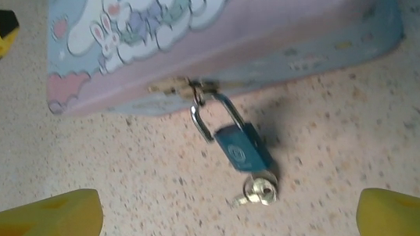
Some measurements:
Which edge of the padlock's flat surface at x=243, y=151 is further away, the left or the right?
the left edge
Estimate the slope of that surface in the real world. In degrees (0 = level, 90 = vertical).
25°
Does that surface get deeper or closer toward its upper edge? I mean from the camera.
closer
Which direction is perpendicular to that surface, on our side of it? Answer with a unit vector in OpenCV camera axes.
(-0.50, 0.35, -0.80)
